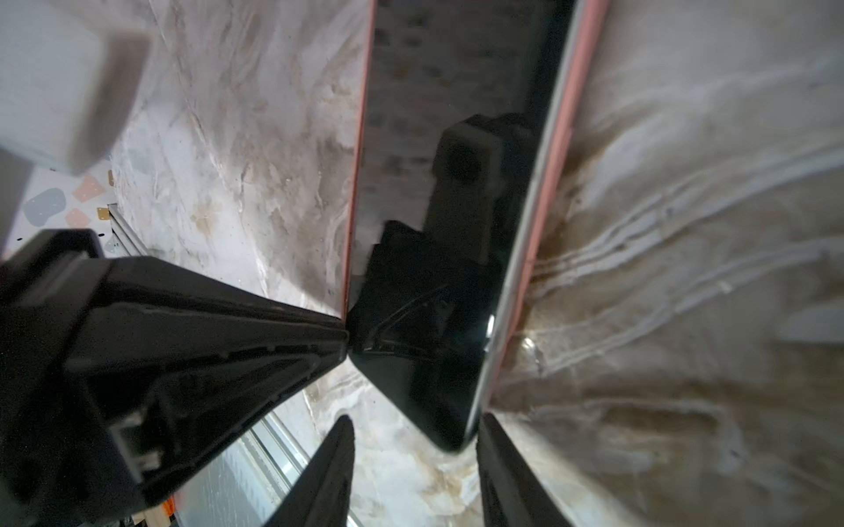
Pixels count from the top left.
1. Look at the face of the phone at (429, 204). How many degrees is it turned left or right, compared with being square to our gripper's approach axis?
left by 38 deg
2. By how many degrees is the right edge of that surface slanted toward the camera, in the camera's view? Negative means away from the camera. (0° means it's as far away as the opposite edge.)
34
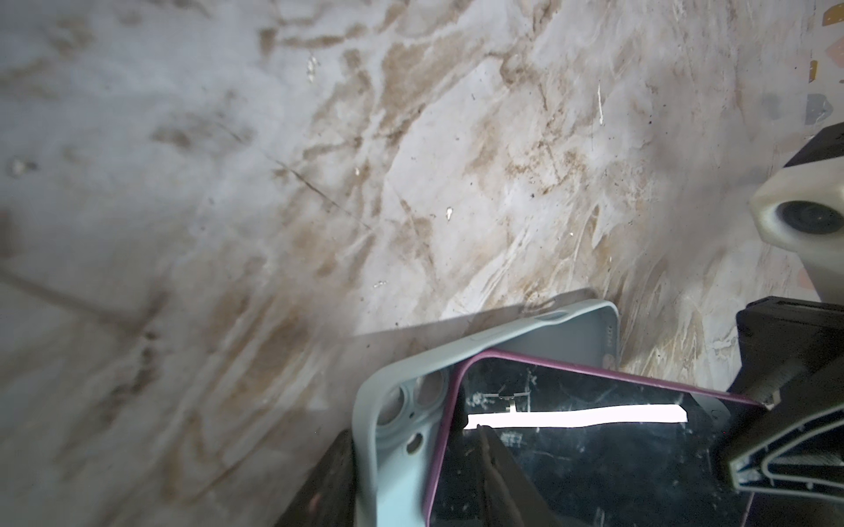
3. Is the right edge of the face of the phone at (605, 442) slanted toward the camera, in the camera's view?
no
